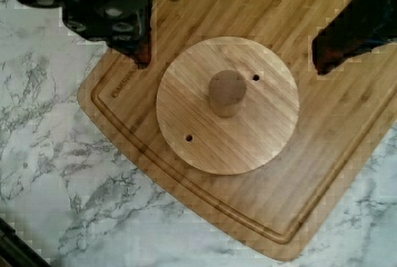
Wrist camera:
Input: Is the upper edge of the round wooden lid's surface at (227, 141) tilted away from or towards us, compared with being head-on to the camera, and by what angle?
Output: away by 6°
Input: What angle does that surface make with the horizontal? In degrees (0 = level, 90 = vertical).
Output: 3°
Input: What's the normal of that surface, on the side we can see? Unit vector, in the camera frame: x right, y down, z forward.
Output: x=-0.05, y=-0.12, z=-0.99
